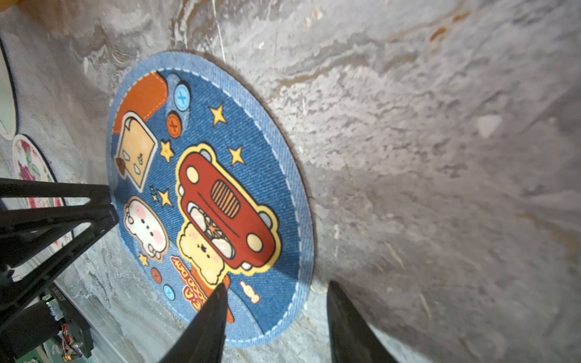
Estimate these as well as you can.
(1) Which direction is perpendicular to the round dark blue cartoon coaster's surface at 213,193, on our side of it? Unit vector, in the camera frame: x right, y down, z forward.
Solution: x=-0.42, y=0.24, z=-0.87
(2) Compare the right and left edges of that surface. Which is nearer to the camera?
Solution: right
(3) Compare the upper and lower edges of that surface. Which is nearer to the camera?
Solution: upper
